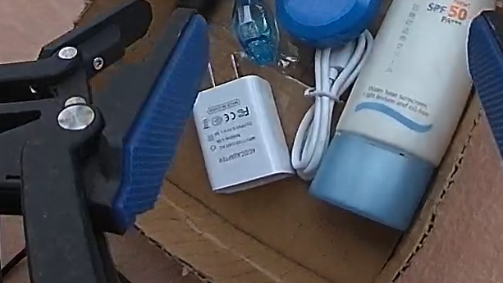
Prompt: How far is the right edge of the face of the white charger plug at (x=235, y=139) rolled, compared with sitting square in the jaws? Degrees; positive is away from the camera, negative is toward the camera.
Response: -14

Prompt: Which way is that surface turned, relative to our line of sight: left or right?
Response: Left.

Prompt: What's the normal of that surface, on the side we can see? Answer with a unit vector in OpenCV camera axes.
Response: x=-0.39, y=-0.11, z=-0.92

